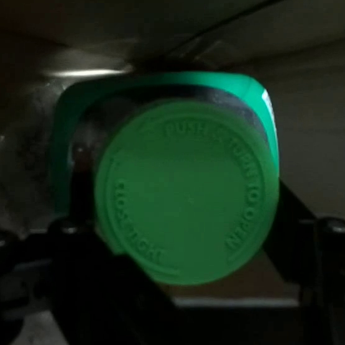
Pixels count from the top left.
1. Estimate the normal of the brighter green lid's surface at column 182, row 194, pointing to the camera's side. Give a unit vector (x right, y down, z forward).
(0.18, 0.19, -0.97)
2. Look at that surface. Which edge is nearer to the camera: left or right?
Left
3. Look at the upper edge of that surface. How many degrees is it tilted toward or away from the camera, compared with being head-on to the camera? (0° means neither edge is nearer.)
Toward by 14°
